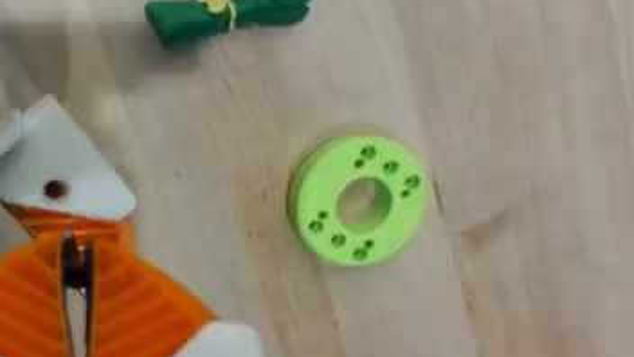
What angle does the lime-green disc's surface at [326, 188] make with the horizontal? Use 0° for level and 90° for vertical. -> 0°
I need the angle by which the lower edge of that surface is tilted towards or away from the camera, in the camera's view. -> 14° away from the camera
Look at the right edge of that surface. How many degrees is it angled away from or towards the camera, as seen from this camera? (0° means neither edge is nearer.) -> 25° away from the camera
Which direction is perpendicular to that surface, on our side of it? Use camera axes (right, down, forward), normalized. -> [0.41, 0.20, -0.89]
